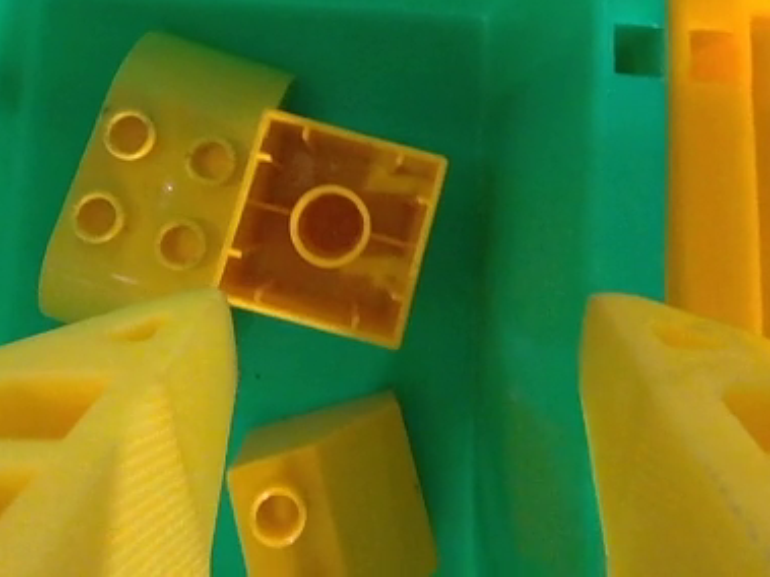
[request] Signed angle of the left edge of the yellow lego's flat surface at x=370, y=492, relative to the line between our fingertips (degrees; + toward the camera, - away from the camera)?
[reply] 60
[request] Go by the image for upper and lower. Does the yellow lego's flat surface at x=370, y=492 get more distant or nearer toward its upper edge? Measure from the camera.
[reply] more distant
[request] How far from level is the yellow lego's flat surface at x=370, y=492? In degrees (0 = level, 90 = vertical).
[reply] 59 deg
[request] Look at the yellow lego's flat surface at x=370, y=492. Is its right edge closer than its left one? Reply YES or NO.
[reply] NO
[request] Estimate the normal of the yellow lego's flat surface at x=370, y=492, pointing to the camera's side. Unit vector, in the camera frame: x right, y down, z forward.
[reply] (0.86, -0.20, -0.48)
